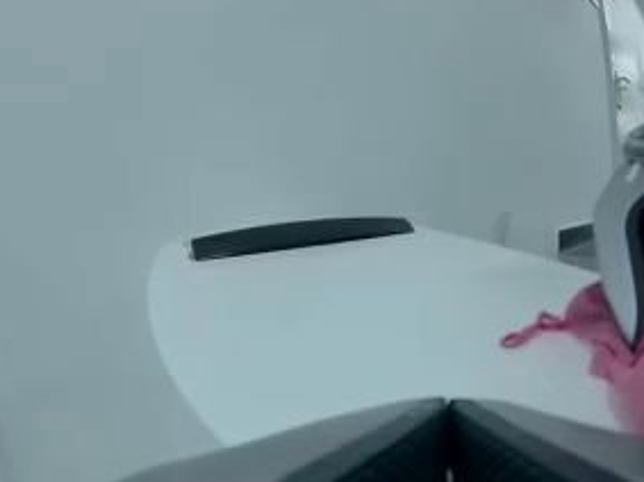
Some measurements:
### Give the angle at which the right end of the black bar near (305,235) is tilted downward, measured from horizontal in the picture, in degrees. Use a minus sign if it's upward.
-7

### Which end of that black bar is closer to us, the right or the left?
Left

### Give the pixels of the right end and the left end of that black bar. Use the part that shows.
(412,222) and (191,249)

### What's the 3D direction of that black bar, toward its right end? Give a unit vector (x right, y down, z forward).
x=0.89, y=-0.12, z=0.44

